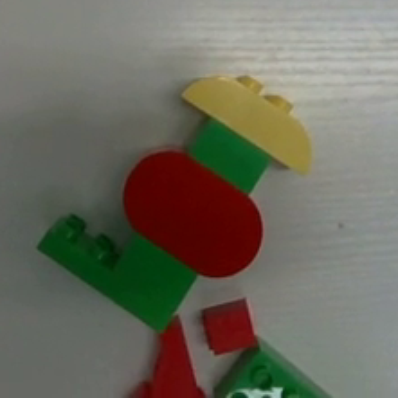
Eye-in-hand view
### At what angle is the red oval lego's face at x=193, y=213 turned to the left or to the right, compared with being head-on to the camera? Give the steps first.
Normal (right, down, forward): (0.03, 0.17, -0.99)
Result: right by 1 deg

